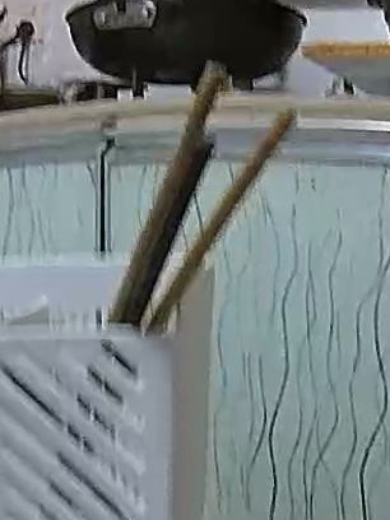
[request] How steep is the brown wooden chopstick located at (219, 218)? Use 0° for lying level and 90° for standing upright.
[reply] 59°.
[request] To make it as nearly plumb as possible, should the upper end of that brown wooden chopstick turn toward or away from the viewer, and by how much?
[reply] Turn it away from the viewer by 13°.
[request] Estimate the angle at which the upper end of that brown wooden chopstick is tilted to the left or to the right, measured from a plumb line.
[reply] Right by 28°.
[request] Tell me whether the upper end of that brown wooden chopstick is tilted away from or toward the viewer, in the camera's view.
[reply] Toward.
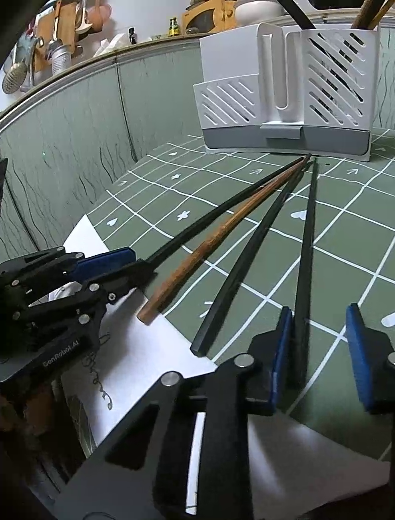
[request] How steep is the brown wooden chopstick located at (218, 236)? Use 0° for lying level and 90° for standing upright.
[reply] 0°.
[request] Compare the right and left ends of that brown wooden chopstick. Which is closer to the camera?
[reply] Left.
